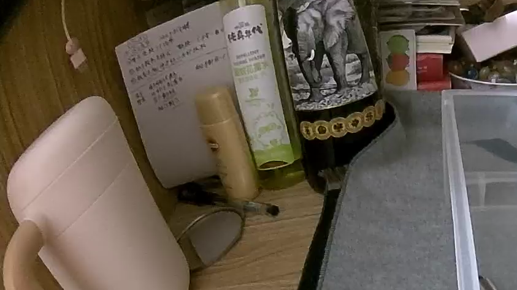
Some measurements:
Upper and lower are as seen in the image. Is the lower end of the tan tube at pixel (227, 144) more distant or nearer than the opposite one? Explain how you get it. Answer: Ends: lower (250, 200); upper (209, 86)
Axis, upper to lower (right, down, forward): [0.35, 0.88, 0.33]
Result: more distant
